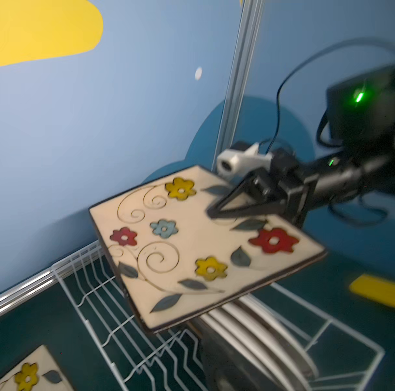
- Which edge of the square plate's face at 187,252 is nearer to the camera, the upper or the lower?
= The lower edge
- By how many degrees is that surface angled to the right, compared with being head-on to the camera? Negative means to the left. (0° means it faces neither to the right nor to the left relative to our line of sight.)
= 4
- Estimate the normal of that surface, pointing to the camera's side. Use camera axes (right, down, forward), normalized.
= [0.05, -0.78, -0.62]
